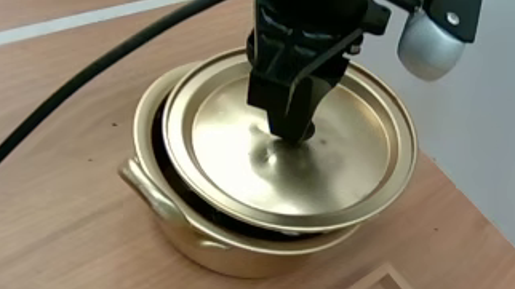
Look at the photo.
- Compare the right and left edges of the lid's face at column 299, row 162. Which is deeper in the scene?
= right
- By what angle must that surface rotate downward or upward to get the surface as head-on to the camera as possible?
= turn it 40 degrees down
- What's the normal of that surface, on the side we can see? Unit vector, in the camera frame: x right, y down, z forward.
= [0.22, -0.64, -0.74]
